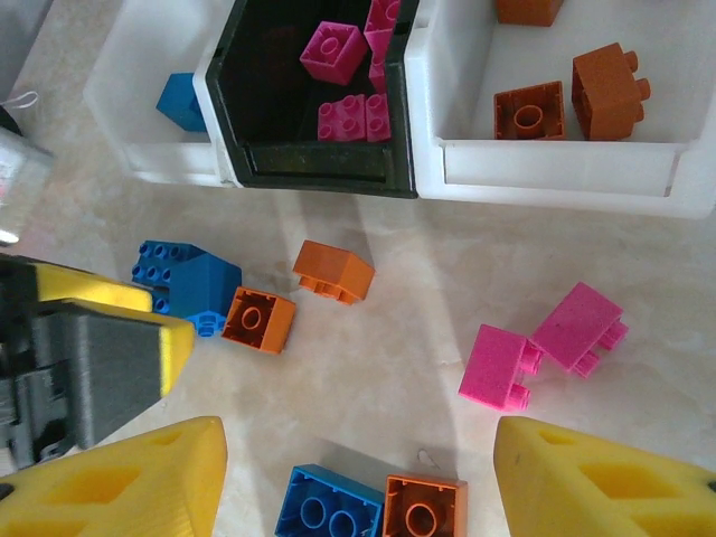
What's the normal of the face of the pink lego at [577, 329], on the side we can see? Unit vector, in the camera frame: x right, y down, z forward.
(-0.41, -0.33, -0.85)

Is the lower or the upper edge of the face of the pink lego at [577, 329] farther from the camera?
Upper

